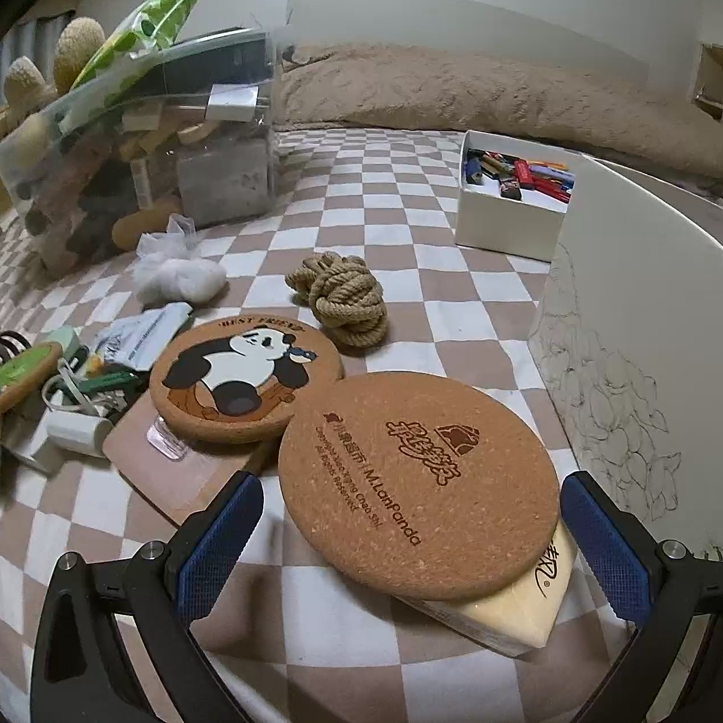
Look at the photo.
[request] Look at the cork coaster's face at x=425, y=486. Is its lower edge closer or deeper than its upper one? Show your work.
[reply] Normal (right, down, forward): (0.00, -0.75, -0.67)
Result: closer
